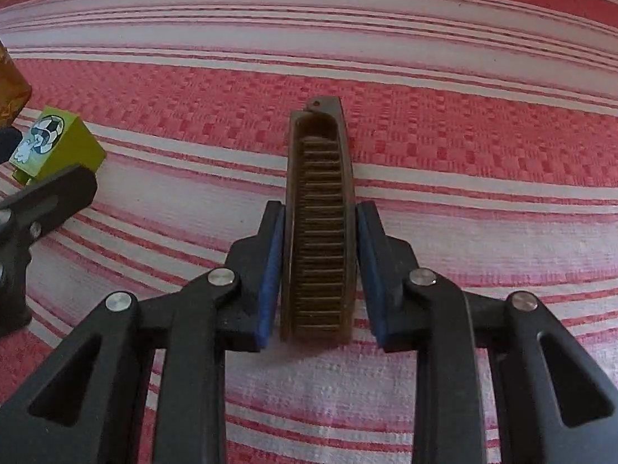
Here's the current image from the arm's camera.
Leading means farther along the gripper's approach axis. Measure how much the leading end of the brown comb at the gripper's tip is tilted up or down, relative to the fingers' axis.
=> 37° up
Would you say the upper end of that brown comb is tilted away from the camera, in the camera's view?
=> yes
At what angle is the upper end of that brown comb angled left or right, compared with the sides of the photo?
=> 1° left
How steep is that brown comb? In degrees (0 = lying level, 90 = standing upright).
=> 2°
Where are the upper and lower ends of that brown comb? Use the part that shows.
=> column 317, row 96 and column 323, row 346
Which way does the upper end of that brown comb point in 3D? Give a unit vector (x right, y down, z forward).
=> [-0.01, -0.94, 0.34]
